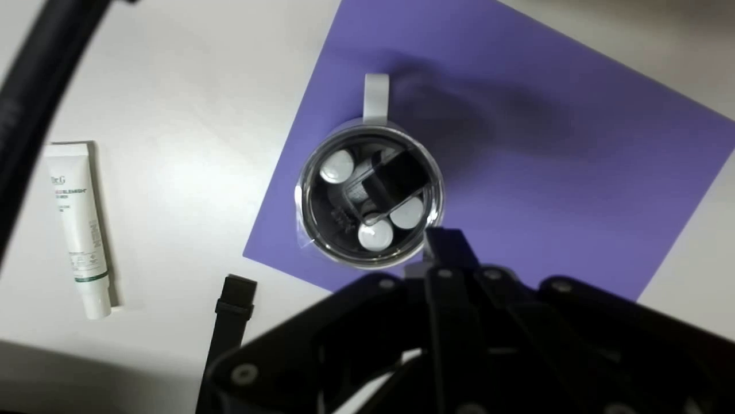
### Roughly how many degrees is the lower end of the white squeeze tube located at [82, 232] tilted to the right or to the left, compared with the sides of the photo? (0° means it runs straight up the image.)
12 degrees to the right

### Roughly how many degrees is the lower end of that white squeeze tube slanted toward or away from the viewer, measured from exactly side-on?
11 degrees away from the viewer

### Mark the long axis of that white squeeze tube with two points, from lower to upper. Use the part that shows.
[101, 318] and [62, 143]

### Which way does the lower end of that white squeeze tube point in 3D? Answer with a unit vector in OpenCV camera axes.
[0.07, 0.98, 0.21]

